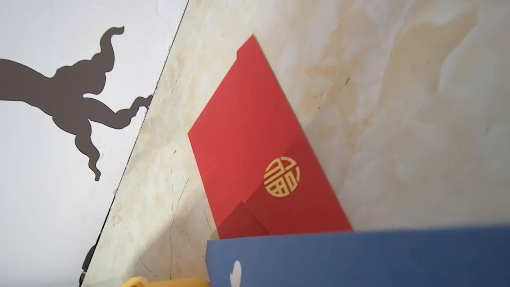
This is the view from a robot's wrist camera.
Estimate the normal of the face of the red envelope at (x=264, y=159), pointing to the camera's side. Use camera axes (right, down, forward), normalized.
(-0.68, -0.19, -0.71)
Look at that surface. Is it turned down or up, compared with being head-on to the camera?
Up.
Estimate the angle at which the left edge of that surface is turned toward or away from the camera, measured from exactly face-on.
41 degrees away from the camera.
